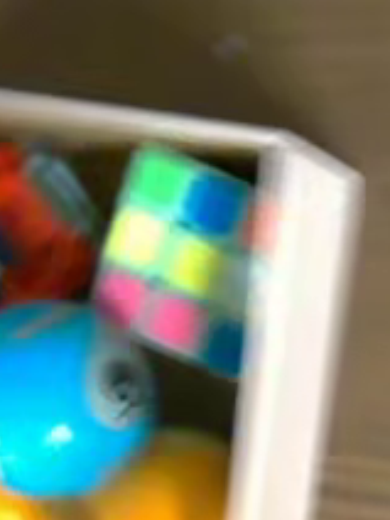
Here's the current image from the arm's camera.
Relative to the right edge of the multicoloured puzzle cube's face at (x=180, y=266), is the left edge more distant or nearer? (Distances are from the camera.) More distant.
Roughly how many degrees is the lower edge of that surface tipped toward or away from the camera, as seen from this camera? Away by 2 deg.
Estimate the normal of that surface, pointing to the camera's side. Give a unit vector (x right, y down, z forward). (-0.35, 0.02, -0.93)
